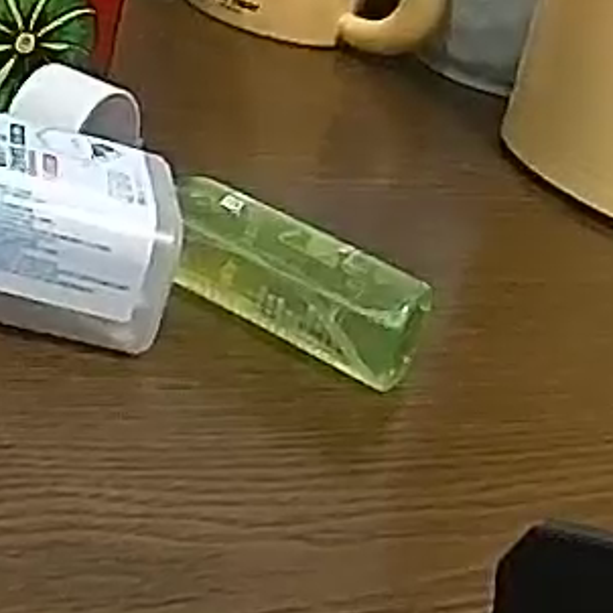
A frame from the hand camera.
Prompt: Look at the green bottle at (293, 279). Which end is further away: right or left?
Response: Left

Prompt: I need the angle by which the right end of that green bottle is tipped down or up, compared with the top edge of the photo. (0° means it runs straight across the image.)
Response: Down by 28°

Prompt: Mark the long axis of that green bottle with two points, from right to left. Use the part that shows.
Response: (420, 348) and (164, 213)

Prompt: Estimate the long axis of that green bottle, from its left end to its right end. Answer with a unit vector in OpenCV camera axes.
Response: [0.86, 0.43, -0.27]

